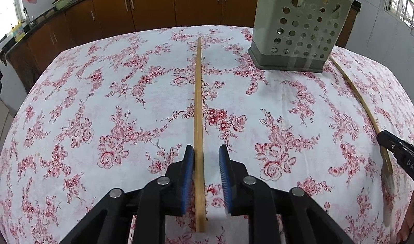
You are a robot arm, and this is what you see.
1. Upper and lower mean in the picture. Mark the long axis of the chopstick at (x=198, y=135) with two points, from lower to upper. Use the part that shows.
(x=201, y=231) and (x=198, y=37)
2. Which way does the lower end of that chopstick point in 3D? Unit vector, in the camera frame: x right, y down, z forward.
x=0.04, y=0.82, z=-0.57
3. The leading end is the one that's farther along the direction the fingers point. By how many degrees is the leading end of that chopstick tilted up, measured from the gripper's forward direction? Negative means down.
35
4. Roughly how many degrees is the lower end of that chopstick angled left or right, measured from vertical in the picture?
1° right
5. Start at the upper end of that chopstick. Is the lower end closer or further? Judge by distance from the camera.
Closer
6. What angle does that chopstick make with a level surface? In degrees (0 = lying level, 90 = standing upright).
1°
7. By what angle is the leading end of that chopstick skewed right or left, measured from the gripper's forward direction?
3° left
